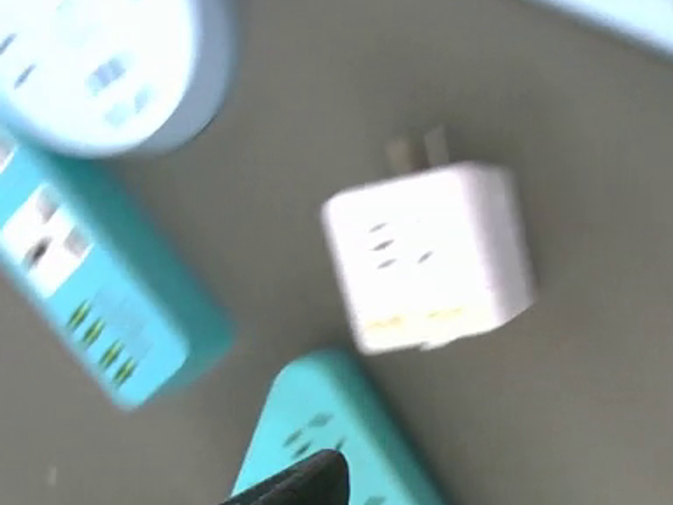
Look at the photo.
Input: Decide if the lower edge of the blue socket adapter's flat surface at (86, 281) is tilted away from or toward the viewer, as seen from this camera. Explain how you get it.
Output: Normal (right, down, forward): [-0.47, 0.09, -0.88]
Result: away
